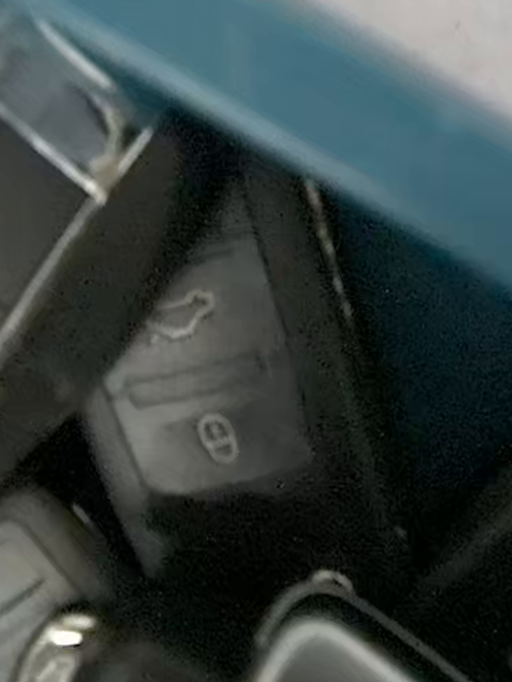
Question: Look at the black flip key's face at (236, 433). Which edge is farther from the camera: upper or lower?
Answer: The lower edge

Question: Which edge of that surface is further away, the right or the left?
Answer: The left edge

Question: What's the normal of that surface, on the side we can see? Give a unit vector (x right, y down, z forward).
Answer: (-0.23, 0.35, -0.91)

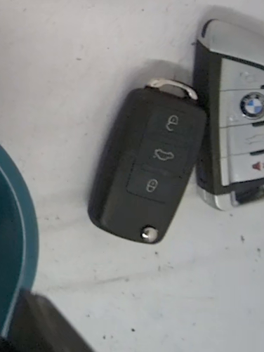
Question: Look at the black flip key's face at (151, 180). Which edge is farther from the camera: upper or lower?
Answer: The lower edge

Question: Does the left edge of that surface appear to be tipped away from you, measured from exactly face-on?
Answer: Nope

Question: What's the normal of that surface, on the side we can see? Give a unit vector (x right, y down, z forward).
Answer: (0.43, 0.32, -0.84)

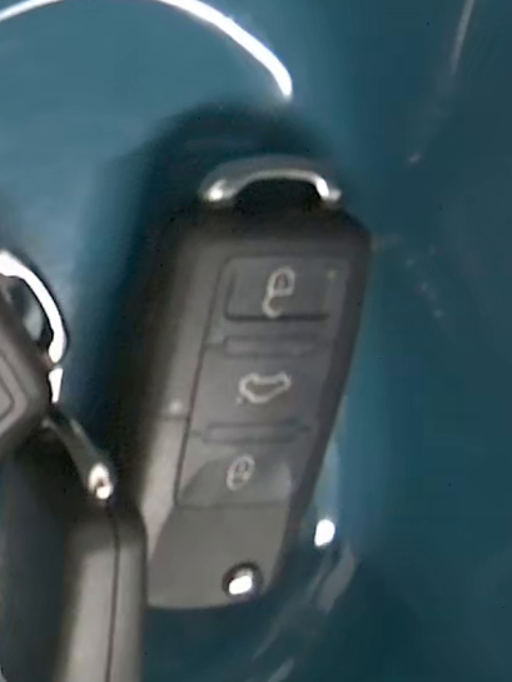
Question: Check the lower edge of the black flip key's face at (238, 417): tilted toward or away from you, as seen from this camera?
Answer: Away from me

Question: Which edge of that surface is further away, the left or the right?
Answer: The right edge

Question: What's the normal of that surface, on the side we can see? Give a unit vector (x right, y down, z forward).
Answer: (0.54, 0.33, -0.77)

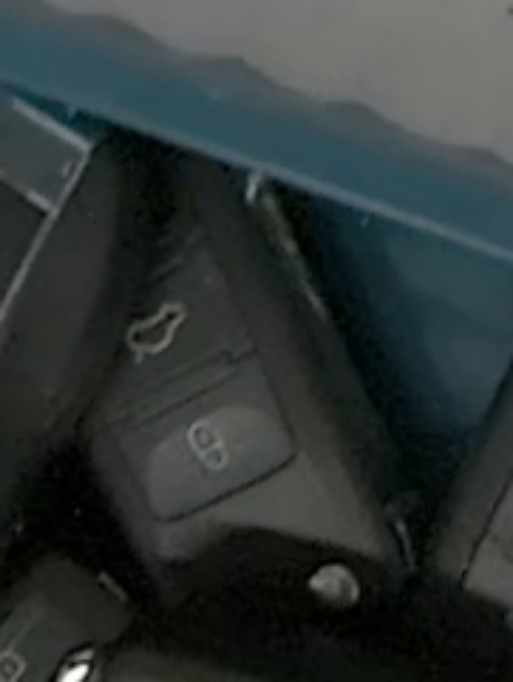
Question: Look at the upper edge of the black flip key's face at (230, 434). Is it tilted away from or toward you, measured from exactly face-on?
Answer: Toward me

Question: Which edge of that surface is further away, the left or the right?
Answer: The left edge

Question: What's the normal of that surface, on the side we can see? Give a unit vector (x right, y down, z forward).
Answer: (-0.39, 0.17, -0.91)

